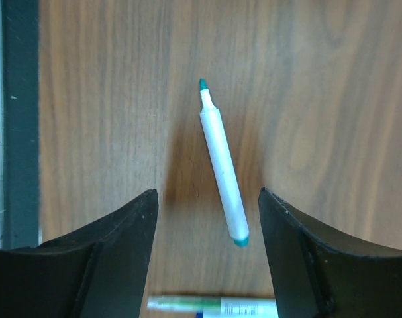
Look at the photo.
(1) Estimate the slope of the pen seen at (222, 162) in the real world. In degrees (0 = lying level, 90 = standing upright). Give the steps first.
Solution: Ends: upper (201, 78); lower (242, 247)
Axis, lower to upper (right, down, forward): (-0.24, -0.96, -0.14)
Up: (-0.02, 0.18, -0.98)
Result: 2°
